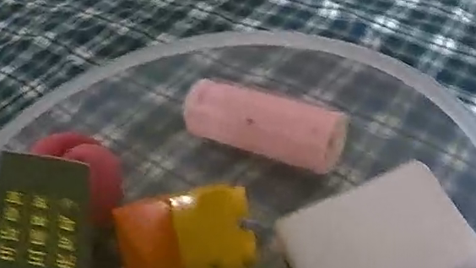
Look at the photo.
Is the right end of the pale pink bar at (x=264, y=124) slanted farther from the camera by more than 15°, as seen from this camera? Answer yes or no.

No.

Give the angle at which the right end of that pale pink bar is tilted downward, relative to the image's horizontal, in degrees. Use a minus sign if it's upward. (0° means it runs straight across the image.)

16

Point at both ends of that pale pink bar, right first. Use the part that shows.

(x=343, y=147) and (x=185, y=102)

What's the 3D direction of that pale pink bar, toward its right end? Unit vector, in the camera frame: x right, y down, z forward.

x=0.86, y=0.25, z=-0.44

